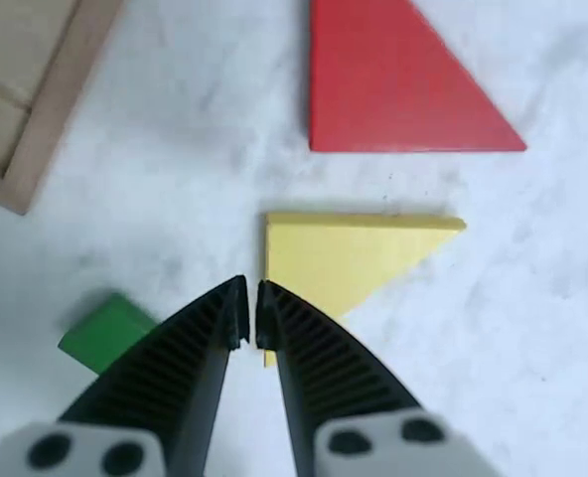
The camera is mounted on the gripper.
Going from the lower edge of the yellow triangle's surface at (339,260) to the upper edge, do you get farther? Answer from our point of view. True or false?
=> false
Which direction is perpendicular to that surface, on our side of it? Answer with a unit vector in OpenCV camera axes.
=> (0.02, 0.45, -0.89)
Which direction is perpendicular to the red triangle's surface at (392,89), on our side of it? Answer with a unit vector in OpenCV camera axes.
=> (0.03, 0.43, -0.90)
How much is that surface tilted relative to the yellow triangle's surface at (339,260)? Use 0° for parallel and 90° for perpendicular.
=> 1°
